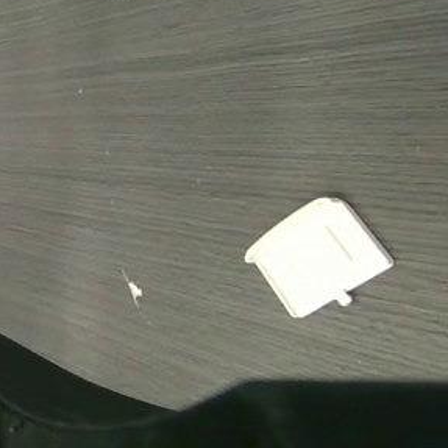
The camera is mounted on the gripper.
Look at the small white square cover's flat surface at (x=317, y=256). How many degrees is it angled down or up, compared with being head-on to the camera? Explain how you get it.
Normal (right, down, forward): x=-0.63, y=0.15, z=-0.76
Result: Down by 12 deg

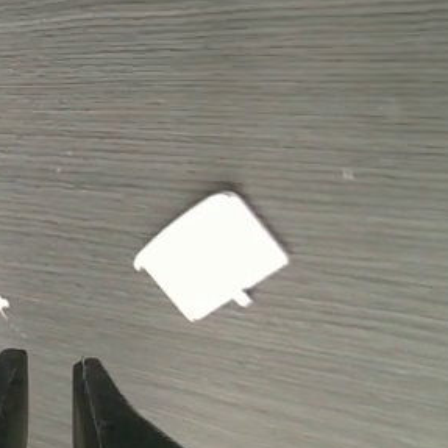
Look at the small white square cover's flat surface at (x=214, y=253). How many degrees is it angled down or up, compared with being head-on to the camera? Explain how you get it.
Normal (right, down, forward): x=-0.26, y=0.43, z=-0.87
Result: Down by 29 deg

